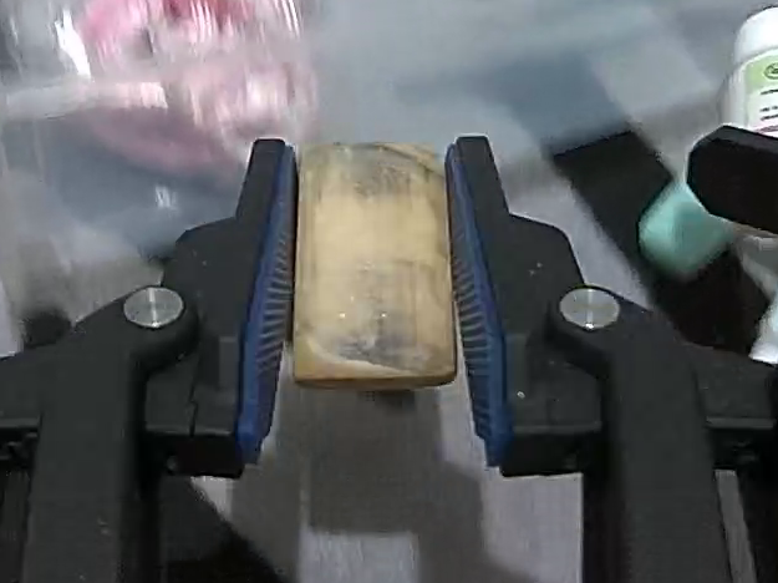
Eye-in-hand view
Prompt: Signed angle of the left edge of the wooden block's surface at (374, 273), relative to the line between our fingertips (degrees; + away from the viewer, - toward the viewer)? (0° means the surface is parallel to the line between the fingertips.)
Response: -1

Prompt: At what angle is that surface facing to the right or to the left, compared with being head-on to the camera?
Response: right by 2 deg

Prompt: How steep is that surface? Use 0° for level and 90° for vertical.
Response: 11 deg

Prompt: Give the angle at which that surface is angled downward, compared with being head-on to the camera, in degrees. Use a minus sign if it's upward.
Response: -18

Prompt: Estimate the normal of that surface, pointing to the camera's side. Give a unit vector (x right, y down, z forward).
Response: [0.06, -0.29, -0.96]

